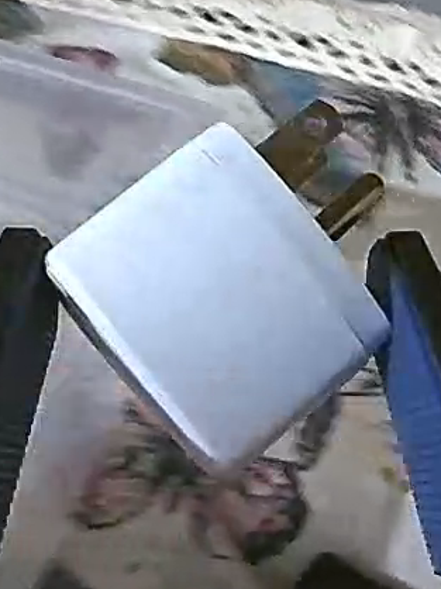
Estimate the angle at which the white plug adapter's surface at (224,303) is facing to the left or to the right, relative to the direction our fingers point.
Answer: To the right by 5°
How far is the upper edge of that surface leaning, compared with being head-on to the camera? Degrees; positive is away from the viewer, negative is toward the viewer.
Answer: 0
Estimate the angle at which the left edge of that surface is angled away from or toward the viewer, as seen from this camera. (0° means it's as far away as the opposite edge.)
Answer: Toward the viewer by 6°
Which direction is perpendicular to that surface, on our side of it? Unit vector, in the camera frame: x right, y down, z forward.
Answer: (0.09, 0.00, -1.00)
